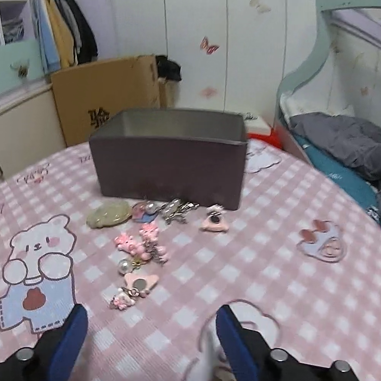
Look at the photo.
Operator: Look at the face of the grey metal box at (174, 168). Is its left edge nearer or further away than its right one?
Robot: Further away.
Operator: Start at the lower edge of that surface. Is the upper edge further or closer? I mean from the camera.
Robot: Closer.
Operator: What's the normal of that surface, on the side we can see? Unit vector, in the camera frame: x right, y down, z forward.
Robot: [-0.15, 0.56, -0.82]
